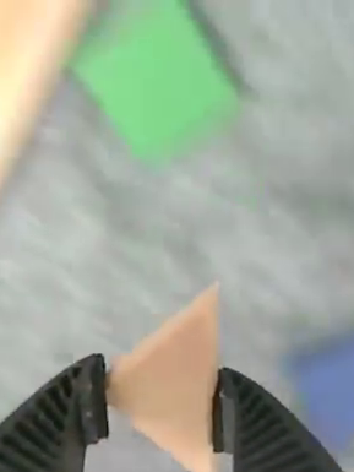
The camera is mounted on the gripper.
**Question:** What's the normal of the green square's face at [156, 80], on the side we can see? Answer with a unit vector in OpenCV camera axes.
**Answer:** x=-0.02, y=0.34, z=-0.94

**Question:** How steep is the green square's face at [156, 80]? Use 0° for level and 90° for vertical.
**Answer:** 2 degrees.

